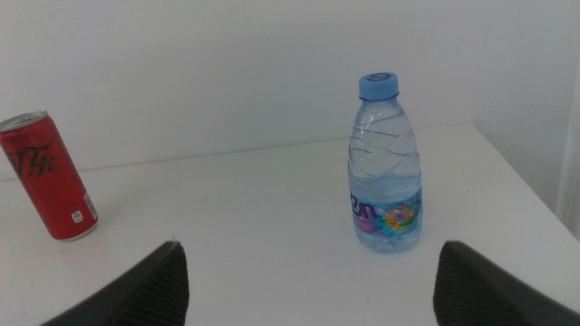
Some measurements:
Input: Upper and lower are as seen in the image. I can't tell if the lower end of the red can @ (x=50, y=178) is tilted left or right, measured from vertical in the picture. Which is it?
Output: Right
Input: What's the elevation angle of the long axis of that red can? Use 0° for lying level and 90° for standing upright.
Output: 86°
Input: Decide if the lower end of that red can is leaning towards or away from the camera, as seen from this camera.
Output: Away from the camera
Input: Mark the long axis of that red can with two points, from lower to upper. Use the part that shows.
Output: (x=79, y=237) and (x=19, y=115)
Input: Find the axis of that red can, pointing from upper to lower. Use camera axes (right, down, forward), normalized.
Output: [0.20, 0.89, 0.41]
